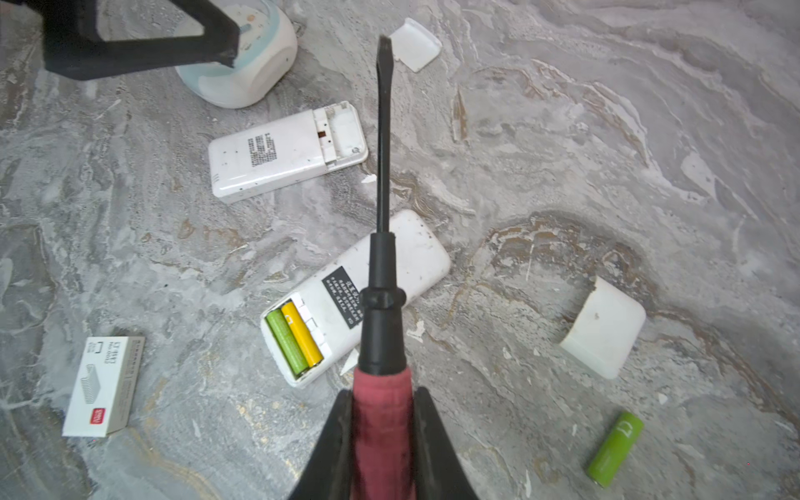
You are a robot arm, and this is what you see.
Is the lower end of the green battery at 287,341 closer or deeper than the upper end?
closer

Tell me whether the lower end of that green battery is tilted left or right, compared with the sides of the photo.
right

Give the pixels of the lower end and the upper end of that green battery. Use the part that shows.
302,373 and 271,311

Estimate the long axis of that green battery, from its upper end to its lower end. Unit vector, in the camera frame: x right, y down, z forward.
[0.57, 0.79, -0.23]

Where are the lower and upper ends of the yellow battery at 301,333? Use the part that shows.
317,364 and 286,303

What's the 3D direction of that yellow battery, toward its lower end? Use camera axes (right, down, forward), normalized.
[0.57, 0.79, -0.23]

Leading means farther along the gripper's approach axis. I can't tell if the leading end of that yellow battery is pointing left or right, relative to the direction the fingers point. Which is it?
left

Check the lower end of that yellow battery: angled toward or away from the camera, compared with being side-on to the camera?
toward the camera

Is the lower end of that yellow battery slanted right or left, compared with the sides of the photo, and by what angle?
27° right

